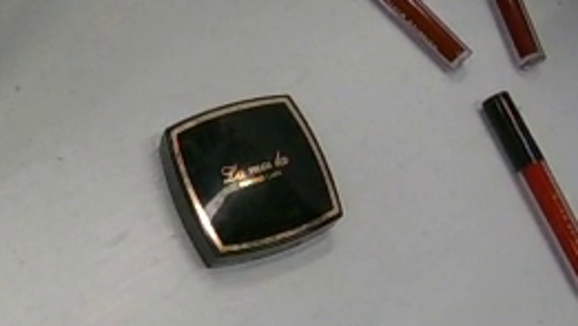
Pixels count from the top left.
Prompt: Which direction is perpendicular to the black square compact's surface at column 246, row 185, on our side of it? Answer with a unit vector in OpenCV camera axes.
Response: [0.30, -0.38, -0.87]

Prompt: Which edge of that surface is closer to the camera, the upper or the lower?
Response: The lower edge.

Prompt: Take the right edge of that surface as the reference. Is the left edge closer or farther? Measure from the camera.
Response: Closer.

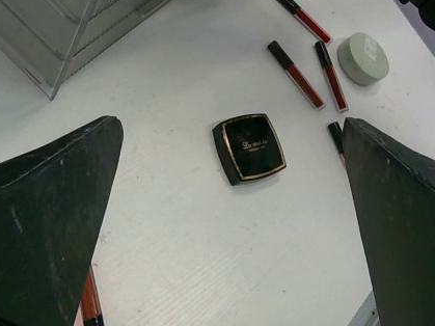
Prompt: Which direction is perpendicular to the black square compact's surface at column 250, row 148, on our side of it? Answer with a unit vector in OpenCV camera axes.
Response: [0.45, -0.28, -0.85]

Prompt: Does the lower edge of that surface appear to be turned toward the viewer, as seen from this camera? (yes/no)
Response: Yes.

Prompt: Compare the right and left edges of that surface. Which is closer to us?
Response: The left edge.

